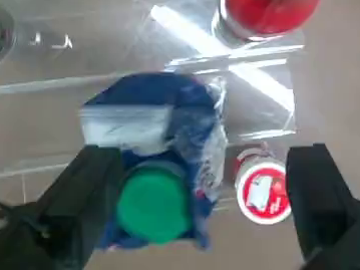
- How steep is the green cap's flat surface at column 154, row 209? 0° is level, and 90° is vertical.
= 12 degrees.
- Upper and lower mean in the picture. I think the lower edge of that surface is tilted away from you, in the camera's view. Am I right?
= Yes.
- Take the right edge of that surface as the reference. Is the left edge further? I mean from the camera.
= Yes.
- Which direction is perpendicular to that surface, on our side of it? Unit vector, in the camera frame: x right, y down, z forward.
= x=-0.10, y=0.39, z=-0.91
